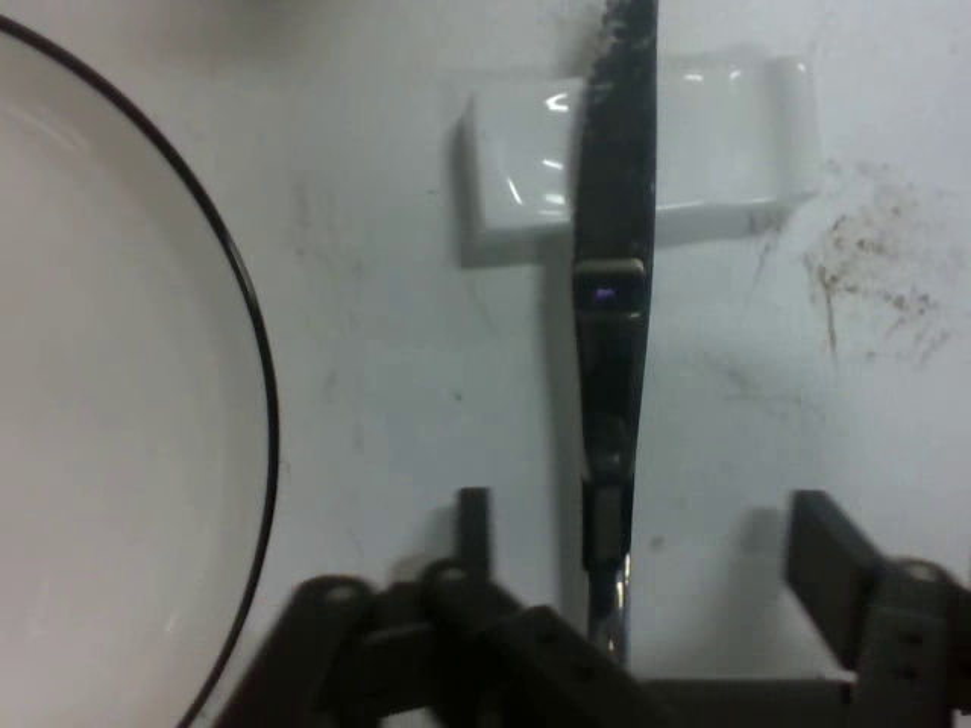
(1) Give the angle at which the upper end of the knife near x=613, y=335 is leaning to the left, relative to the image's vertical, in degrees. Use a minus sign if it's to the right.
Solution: -2
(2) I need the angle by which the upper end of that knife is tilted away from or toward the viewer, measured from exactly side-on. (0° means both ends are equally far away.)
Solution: 8 degrees toward
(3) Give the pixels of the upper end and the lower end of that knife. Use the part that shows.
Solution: x=626, y=0 and x=602, y=661
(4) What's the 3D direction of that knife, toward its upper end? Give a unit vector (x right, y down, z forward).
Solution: x=0.01, y=-0.99, z=-0.15
